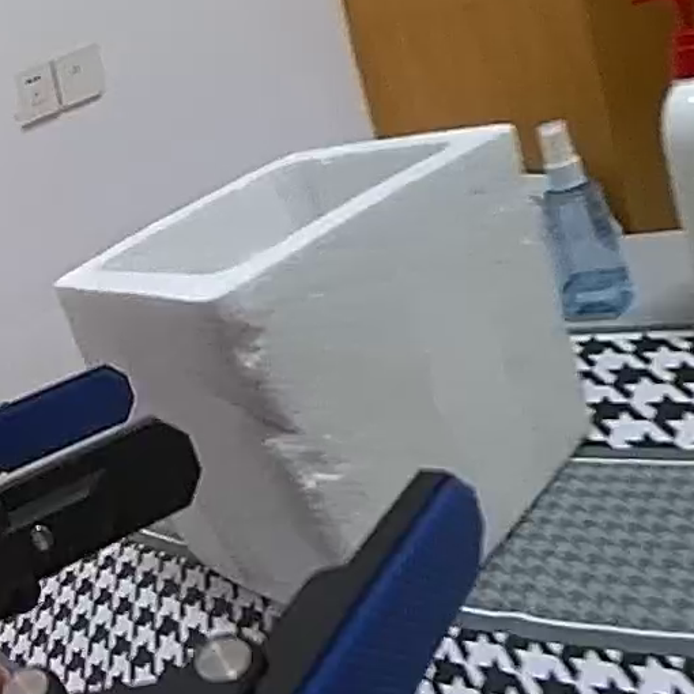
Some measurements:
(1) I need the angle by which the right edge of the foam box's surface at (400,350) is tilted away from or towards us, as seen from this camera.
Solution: away by 43 degrees
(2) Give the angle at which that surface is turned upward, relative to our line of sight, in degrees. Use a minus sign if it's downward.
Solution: -5
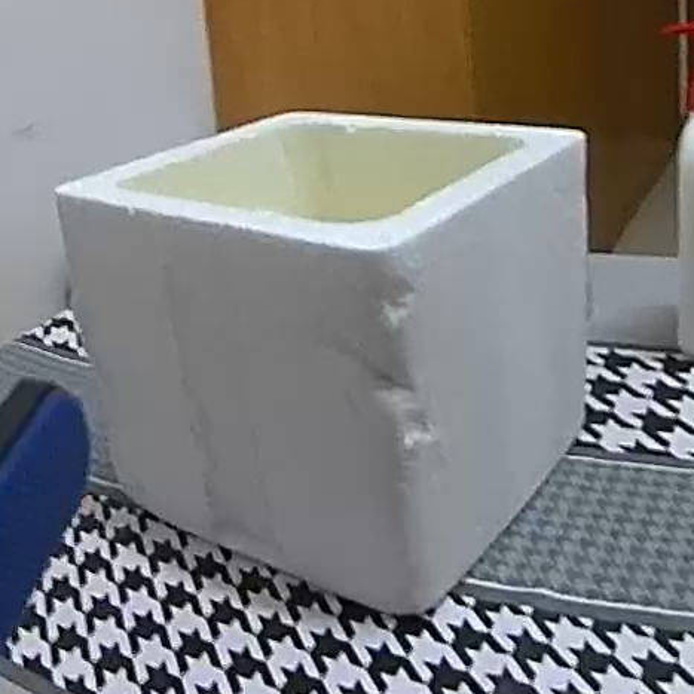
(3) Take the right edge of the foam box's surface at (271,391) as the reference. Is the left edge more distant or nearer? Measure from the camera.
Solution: more distant
